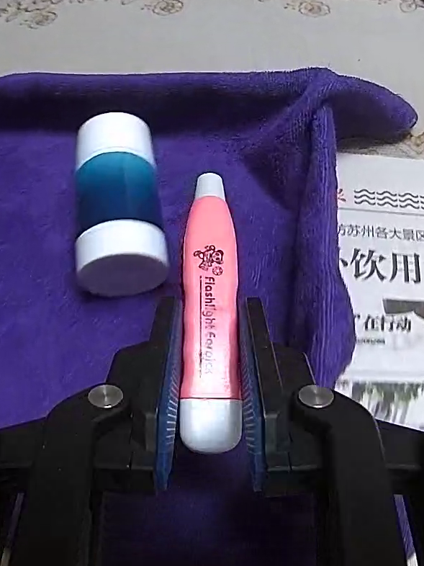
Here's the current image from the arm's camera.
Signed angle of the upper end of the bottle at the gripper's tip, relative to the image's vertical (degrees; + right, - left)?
0
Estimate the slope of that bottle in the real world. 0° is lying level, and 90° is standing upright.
1 deg
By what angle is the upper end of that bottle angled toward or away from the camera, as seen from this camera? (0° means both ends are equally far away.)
Away by 23 deg
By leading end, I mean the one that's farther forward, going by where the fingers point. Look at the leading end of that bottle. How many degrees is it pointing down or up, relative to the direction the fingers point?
Up by 40 deg
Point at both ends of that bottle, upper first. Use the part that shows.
(209, 173) and (211, 453)
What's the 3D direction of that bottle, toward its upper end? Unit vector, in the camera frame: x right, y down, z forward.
(-0.01, -0.91, 0.42)
